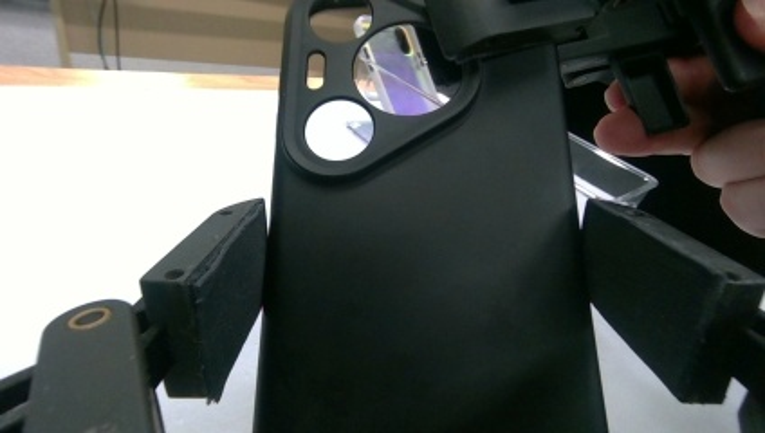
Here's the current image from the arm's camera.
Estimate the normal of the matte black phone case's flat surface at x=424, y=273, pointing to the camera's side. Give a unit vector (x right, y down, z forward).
x=0.03, y=-0.34, z=-0.94

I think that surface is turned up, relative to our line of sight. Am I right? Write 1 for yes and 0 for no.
1

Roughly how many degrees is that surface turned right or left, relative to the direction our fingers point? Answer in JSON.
{"direction": "right", "degrees": 2}

